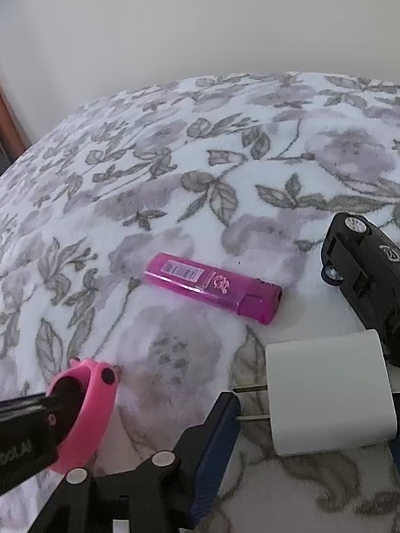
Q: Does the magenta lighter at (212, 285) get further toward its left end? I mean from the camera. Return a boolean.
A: True
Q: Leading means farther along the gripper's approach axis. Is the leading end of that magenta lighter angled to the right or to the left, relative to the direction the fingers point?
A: Left.
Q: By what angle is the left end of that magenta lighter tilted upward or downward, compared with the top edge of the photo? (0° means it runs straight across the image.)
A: 19 deg up.
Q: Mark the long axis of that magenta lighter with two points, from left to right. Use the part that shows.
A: (147, 262) and (277, 308)
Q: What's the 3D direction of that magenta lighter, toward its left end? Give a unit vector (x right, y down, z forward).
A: x=-0.77, y=-0.25, z=0.58
